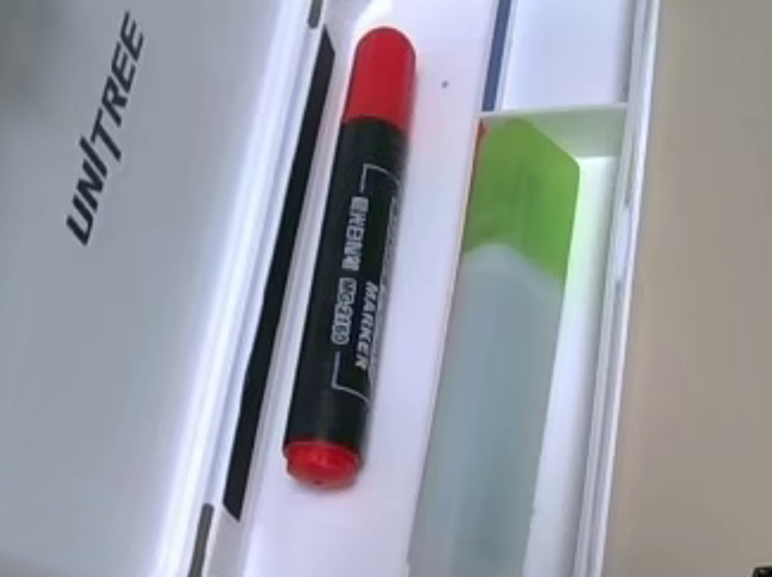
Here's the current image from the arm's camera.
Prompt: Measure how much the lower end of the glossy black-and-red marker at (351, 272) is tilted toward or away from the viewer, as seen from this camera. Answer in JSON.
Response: {"direction": "toward", "degrees": 34}

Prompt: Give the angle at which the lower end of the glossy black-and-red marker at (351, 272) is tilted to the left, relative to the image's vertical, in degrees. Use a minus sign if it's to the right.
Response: 9

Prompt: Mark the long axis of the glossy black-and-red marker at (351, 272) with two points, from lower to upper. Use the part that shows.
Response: (315, 486) and (391, 29)

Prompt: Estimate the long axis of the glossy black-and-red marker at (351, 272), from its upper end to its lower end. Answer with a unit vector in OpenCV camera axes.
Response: x=-0.14, y=0.84, z=-0.52

